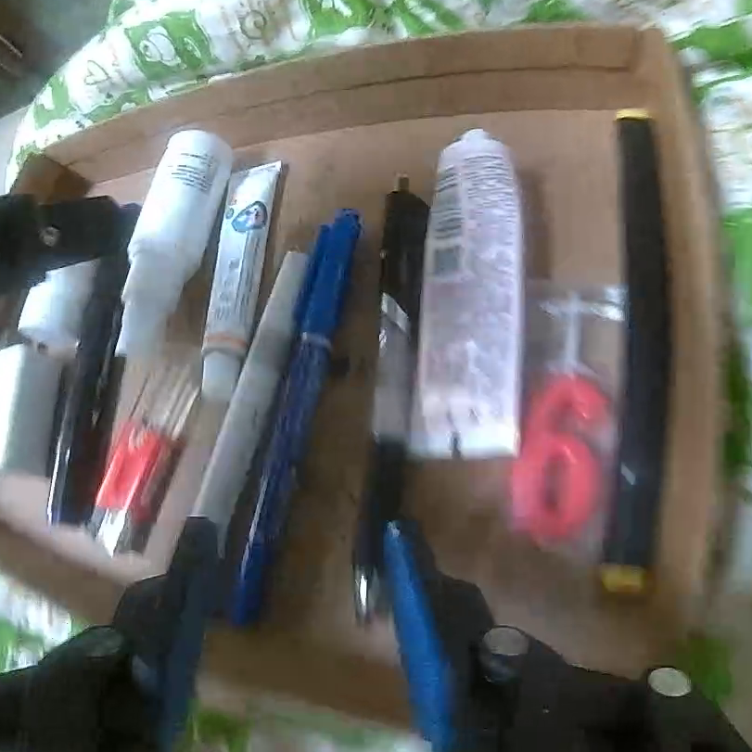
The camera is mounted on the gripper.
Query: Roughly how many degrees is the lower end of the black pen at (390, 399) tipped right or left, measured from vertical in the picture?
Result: 6° left.
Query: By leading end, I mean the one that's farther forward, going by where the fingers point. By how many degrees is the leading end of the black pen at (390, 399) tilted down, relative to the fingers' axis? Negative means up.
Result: -62
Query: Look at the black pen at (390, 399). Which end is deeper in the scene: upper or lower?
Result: Upper.
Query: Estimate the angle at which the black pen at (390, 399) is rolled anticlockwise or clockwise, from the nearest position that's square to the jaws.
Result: 9° clockwise.
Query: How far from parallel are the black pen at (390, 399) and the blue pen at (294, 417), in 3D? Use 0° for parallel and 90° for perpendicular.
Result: 7°.
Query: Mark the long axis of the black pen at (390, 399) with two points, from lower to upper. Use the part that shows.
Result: (361, 622) and (409, 176)
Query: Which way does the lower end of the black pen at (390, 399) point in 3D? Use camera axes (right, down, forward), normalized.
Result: (-0.11, 0.96, -0.27)
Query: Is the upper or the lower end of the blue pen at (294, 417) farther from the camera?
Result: Upper.
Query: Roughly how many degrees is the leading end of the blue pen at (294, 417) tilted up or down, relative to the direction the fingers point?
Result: 65° up.
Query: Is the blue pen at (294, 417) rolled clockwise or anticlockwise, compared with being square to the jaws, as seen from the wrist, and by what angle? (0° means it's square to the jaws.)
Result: 16° clockwise.
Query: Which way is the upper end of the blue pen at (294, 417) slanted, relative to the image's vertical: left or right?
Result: Right.
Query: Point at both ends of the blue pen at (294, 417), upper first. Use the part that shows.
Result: (349, 209) and (240, 626)
